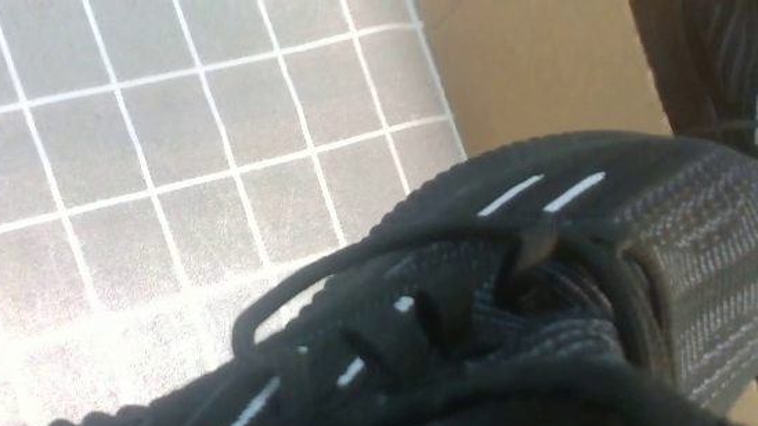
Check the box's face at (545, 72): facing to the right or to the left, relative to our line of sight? Left.
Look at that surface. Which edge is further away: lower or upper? Lower.
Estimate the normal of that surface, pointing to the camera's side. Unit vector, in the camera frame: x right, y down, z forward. [-0.86, 0.23, -0.45]
